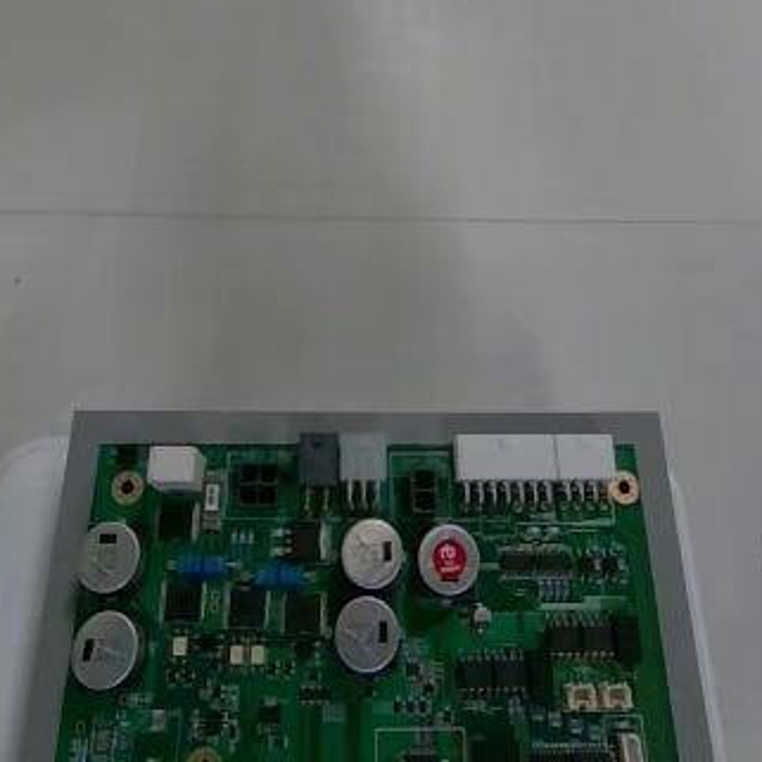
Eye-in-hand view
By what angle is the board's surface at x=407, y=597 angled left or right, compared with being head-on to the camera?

Right by 3 degrees.

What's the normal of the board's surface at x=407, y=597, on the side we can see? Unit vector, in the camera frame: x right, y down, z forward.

(0.02, -0.12, -0.99)

